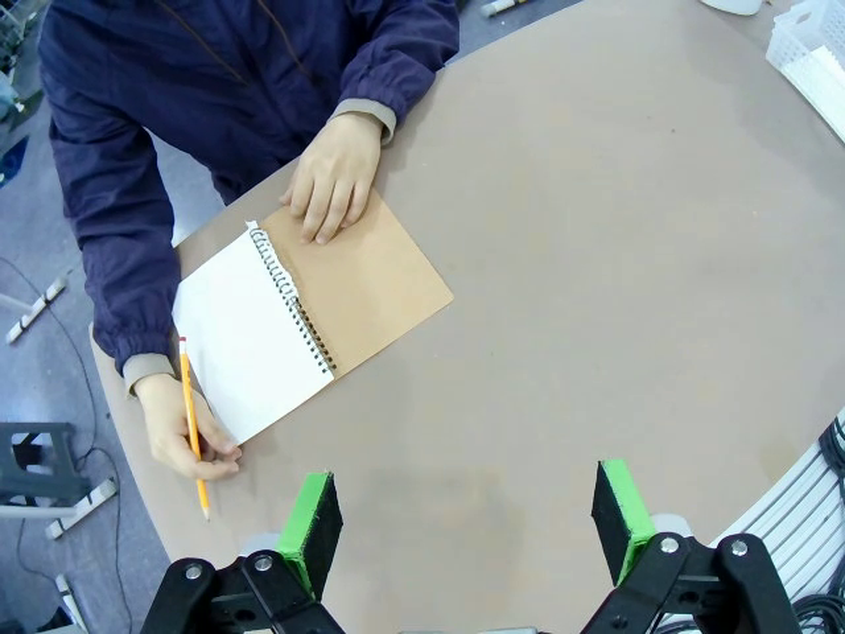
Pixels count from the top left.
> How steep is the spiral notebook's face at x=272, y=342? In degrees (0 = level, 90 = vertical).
1°
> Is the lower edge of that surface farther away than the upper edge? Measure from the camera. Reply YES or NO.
NO
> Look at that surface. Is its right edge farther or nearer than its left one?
nearer
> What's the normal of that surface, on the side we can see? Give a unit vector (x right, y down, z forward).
[-0.16, -0.26, -0.95]
